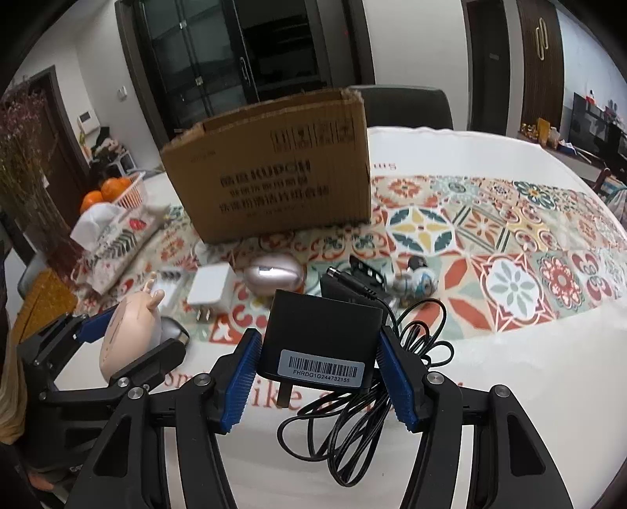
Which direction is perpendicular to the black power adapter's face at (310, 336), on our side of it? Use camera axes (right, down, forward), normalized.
(-0.02, -0.52, -0.85)
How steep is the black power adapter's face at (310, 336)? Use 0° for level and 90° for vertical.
16 degrees.
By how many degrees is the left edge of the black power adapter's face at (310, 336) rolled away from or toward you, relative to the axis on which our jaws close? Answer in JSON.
{"direction": "away", "degrees": 1}
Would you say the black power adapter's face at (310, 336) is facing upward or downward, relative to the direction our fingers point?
Up.
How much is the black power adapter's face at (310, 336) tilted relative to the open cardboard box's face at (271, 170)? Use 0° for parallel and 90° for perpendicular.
79 degrees.
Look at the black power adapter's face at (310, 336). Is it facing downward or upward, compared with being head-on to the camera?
Up.
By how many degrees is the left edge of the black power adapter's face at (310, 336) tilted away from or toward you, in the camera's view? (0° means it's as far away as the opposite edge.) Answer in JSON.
{"direction": "away", "degrees": 2}
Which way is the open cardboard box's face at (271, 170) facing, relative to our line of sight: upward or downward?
Down.
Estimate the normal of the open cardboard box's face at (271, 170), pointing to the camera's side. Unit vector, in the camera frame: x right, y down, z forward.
(0.02, 0.73, -0.68)
